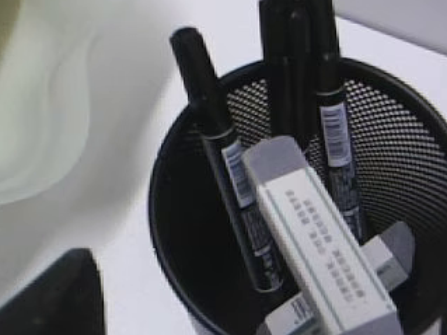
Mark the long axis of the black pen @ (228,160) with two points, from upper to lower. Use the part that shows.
(183,28) and (273,292)
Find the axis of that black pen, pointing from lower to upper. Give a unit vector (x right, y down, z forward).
x=-0.26, y=-0.76, z=-0.59
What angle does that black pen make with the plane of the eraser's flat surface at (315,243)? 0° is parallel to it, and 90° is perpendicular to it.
71°.
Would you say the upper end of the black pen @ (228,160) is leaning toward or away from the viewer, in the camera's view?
Toward the viewer.
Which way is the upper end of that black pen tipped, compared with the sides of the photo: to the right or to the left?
To the left.
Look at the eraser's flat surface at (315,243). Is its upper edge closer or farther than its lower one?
Farther.
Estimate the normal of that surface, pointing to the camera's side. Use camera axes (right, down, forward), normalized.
x=-0.15, y=-0.55, z=-0.82
